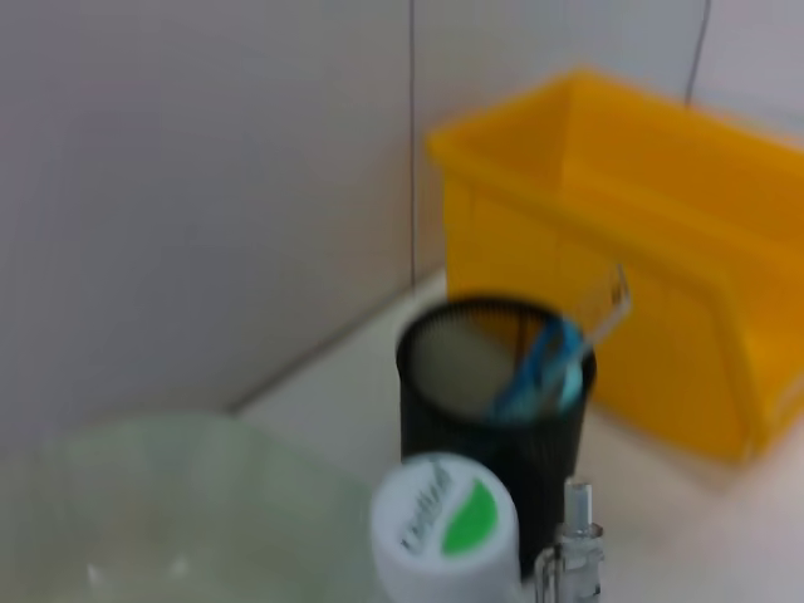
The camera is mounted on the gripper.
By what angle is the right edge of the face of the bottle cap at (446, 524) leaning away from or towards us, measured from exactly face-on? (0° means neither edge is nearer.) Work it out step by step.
Normal (right, down, forward): x=-0.05, y=-0.87, z=-0.48
Result: 1° towards.

